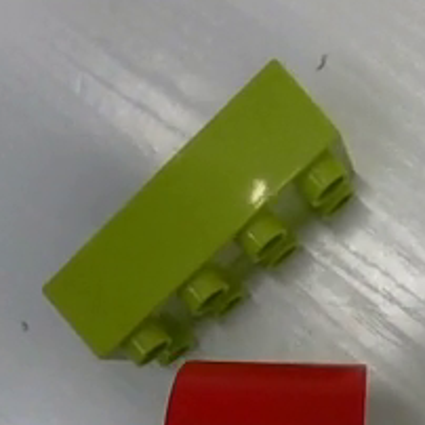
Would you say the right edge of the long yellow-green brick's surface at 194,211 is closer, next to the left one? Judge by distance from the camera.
yes
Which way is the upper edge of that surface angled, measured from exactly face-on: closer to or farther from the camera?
farther
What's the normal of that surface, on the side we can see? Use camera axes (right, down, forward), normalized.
x=-0.27, y=-0.19, z=-0.94
